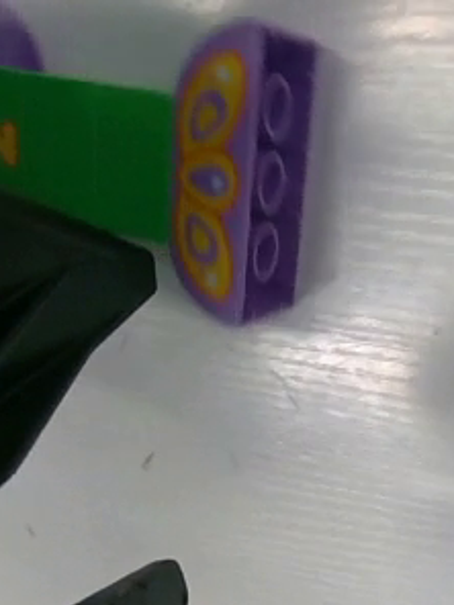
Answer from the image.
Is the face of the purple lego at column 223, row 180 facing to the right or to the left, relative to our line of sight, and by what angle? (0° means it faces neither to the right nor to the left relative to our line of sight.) 31° to the left
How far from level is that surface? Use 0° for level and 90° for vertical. 2°
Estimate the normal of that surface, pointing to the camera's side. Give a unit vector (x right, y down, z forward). (-0.52, 0.13, -0.85)
